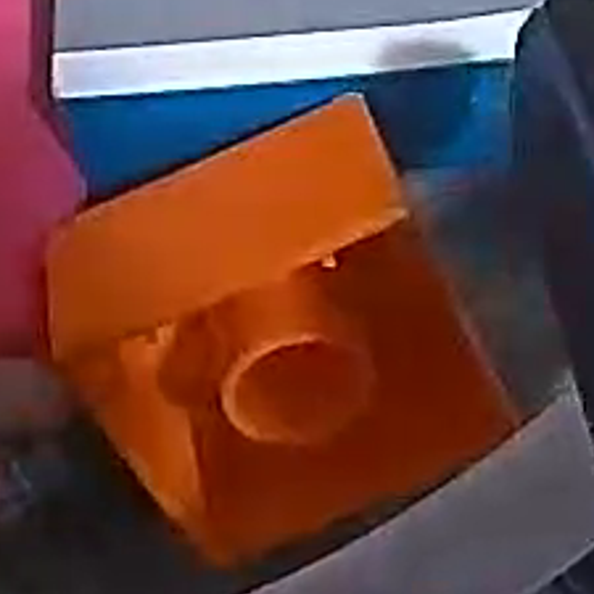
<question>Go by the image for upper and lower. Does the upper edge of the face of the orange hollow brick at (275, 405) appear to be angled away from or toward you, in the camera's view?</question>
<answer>Toward.</answer>
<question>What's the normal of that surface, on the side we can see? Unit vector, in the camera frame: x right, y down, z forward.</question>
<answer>x=0.17, y=0.58, z=-0.80</answer>
